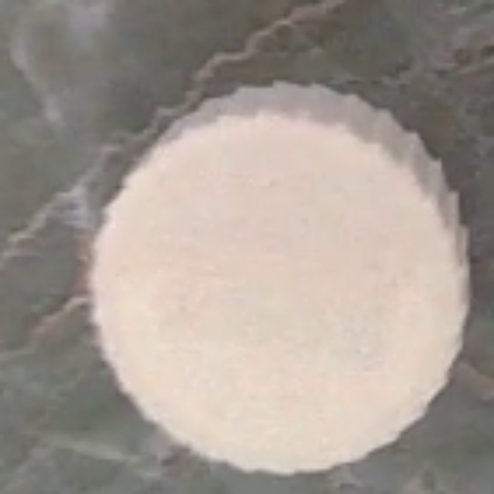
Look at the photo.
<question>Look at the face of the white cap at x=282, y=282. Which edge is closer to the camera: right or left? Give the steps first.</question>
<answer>Normal (right, down, forward): [-0.19, 0.30, -0.94]
Result: the right edge</answer>
